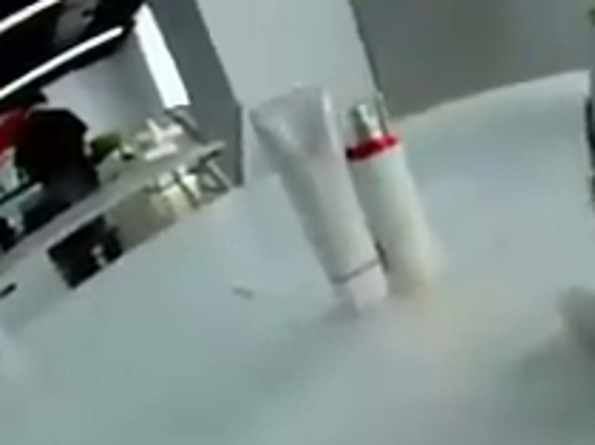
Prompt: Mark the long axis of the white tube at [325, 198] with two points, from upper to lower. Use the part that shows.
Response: [283, 94] and [367, 305]

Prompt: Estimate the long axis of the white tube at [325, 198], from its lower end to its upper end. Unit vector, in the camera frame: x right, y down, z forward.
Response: x=-0.38, y=-0.89, z=-0.24

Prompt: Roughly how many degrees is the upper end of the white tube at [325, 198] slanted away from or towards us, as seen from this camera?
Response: 13 deg towards

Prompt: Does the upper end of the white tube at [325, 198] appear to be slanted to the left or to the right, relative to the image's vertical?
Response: left

